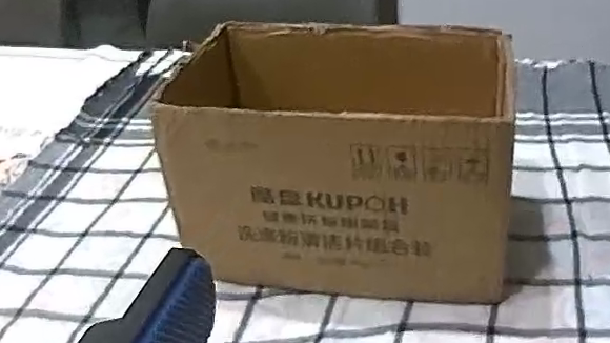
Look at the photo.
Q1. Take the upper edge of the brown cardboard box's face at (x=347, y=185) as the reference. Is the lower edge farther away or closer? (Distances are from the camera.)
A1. Farther away

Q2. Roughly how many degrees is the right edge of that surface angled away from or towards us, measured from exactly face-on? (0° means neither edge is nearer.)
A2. 14 deg towards

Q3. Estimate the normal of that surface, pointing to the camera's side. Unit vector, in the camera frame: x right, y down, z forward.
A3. (-0.25, 0.56, -0.79)

